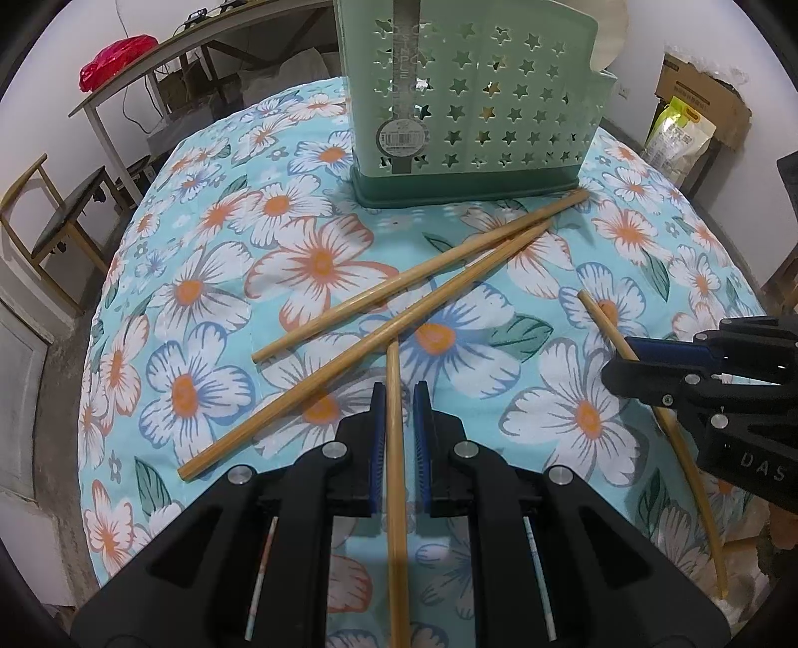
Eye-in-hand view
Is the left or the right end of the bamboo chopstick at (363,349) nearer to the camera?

left

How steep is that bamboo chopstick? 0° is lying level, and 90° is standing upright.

0 degrees

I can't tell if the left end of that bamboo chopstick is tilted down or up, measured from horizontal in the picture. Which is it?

down

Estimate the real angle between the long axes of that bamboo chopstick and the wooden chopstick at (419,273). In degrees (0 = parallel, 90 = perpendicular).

6 degrees

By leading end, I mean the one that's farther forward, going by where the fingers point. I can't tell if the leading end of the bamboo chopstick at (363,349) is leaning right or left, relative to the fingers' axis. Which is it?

right

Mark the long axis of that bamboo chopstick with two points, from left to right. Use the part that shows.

(179,475) and (549,220)

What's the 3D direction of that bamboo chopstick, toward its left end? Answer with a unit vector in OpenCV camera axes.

(-0.79, 0.54, -0.29)

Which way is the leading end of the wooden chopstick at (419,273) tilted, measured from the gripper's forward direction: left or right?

right

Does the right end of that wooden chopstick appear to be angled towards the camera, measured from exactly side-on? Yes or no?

no

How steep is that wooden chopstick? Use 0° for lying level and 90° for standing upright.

0 degrees

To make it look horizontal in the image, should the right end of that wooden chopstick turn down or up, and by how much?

turn it down by 27 degrees

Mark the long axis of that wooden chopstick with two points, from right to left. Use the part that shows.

(588,193) and (252,360)

